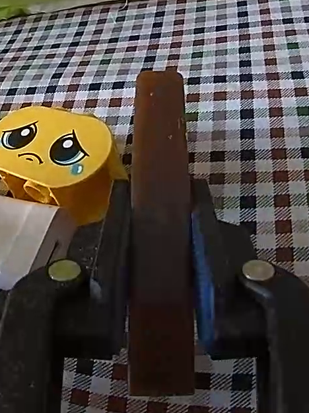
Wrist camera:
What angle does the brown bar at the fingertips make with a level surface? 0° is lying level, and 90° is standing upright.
8 degrees

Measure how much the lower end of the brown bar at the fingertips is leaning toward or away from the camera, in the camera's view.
toward by 21 degrees

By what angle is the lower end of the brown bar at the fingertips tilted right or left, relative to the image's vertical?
0 degrees

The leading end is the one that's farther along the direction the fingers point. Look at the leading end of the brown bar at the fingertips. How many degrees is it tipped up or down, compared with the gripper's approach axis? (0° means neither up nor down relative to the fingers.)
up by 36 degrees

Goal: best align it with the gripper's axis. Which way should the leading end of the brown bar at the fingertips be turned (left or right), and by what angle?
0 degrees

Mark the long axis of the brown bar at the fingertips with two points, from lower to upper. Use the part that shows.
(160, 396) and (159, 69)

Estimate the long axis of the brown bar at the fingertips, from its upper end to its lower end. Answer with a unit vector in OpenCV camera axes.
(0.00, 0.93, -0.37)

